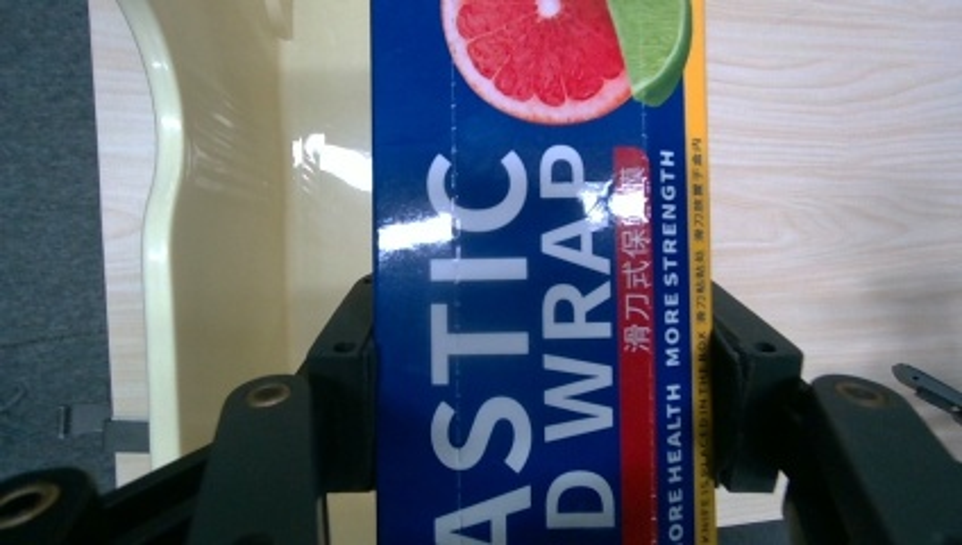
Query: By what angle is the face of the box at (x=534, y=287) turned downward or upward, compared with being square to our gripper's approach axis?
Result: 19 deg up
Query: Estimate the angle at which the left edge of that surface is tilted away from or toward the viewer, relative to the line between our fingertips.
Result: 2 deg toward
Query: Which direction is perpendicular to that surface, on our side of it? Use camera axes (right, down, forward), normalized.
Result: (0.03, -0.02, -1.00)
